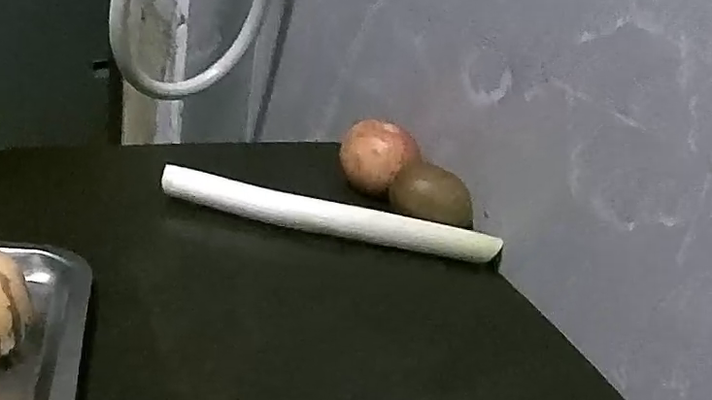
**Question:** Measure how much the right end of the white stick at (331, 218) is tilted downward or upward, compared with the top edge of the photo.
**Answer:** Down by 12 degrees.

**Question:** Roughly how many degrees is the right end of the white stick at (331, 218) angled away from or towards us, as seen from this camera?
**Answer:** Away by 2 degrees.

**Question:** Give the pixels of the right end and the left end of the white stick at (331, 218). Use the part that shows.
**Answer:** (501, 255) and (159, 183)

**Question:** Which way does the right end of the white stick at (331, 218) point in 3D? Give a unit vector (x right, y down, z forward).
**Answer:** (0.98, 0.20, 0.05)

